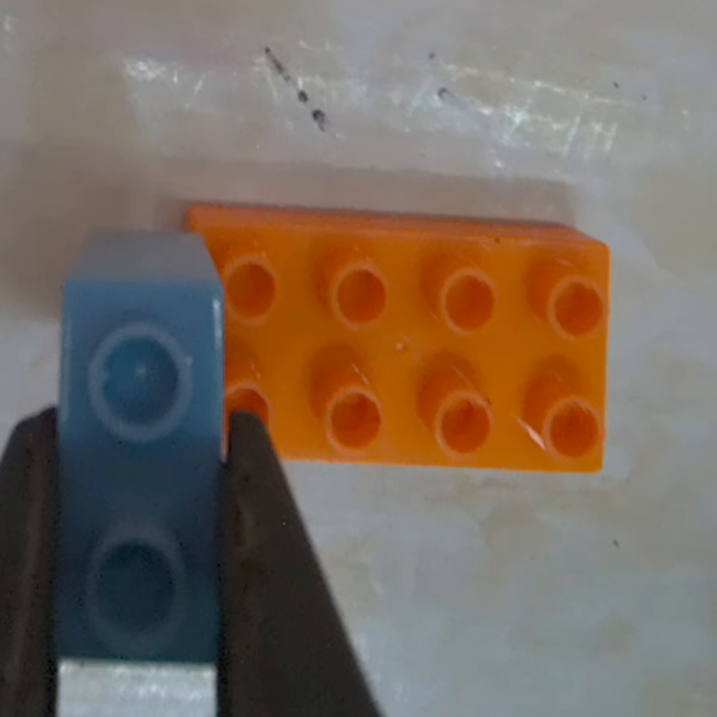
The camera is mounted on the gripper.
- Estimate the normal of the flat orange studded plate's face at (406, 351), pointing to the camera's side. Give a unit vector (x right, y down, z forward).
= (0.28, 0.27, -0.92)
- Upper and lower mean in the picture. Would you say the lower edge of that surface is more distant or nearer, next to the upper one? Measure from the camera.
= More distant
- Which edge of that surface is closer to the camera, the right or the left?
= The left edge
